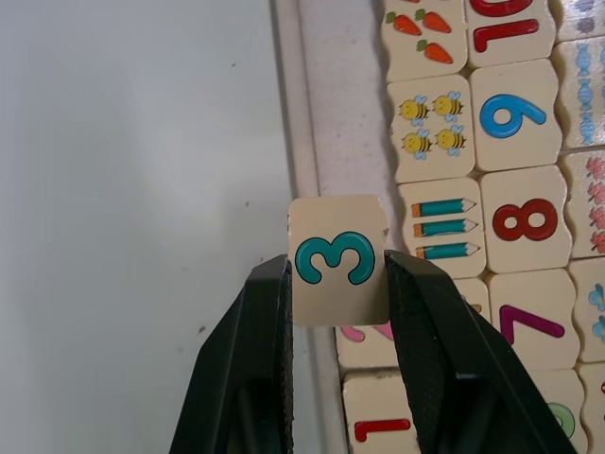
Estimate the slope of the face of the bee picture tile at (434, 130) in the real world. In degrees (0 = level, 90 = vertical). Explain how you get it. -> Normal (right, down, forward): x=-0.14, y=0.06, z=-0.99
Up: x=-0.16, y=0.05, z=-0.99
Result: 2°.
